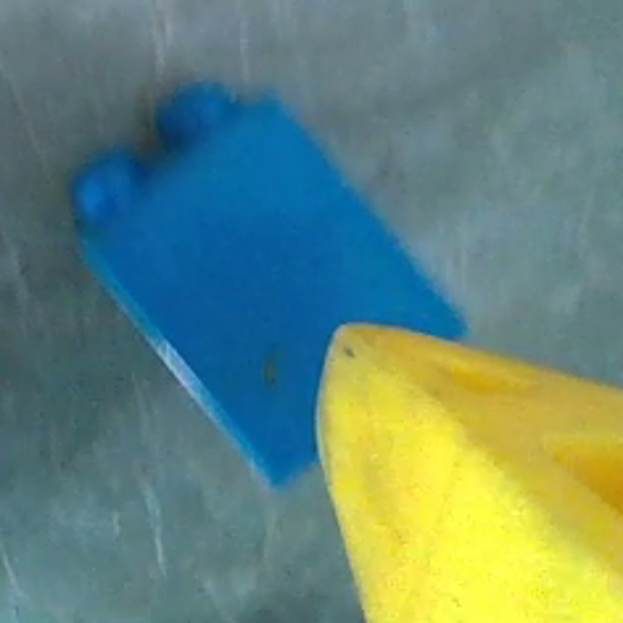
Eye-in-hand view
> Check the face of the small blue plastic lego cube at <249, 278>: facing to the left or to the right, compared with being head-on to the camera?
Right.
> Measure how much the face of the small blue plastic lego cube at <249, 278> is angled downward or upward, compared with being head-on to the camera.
Down by 10°.
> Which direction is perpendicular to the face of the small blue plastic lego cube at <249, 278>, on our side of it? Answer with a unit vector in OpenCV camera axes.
[0.24, 0.19, -0.95]
